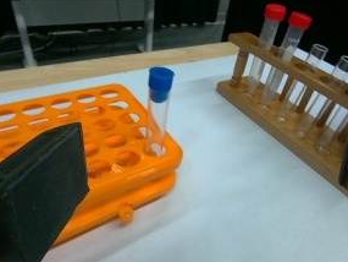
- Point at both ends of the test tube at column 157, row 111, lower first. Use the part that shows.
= column 153, row 155 and column 161, row 67
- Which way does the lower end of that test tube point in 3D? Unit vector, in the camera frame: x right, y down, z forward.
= [-0.12, 0.76, 0.63]
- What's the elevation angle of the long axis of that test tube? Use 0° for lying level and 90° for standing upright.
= 89 degrees
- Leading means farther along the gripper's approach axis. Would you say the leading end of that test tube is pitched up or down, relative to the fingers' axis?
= down
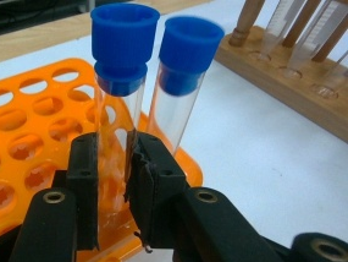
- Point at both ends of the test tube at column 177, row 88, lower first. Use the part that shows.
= column 158, row 149 and column 197, row 17
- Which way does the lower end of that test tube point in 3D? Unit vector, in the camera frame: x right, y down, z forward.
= [-0.21, 0.65, 0.73]
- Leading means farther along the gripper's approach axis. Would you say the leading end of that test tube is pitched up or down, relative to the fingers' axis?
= down
